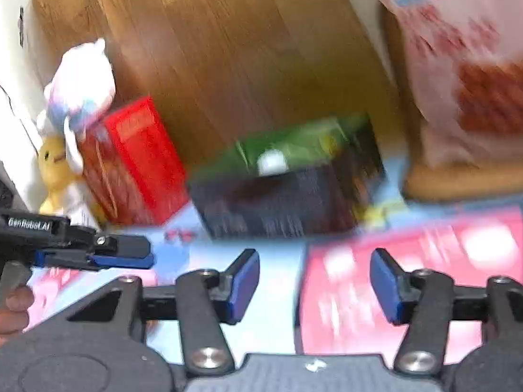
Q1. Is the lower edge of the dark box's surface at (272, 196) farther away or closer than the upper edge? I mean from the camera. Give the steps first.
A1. Normal (right, down, forward): (-0.53, 0.49, -0.69)
Result: farther away

